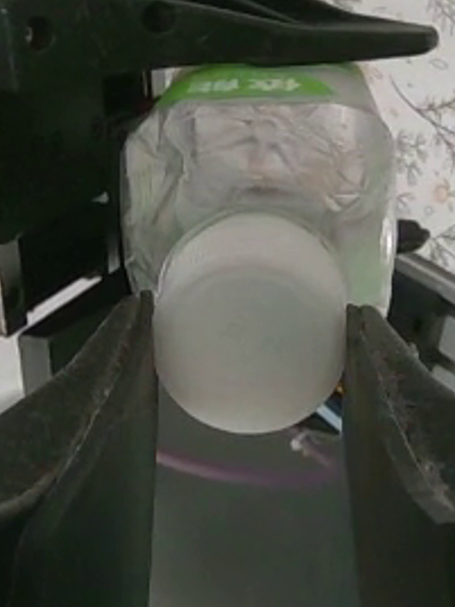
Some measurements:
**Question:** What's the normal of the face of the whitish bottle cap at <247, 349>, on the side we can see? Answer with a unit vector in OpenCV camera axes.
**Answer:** [-0.06, 0.36, -0.93]

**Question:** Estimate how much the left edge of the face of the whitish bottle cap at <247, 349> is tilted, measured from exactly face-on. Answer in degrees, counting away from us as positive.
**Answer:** 2

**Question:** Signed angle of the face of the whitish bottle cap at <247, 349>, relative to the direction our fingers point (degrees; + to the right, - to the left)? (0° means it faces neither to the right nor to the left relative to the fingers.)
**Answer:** -1

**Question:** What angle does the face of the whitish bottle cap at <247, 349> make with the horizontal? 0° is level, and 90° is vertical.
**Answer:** 54°

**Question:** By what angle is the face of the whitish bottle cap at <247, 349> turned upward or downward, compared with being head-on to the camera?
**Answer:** 24° down

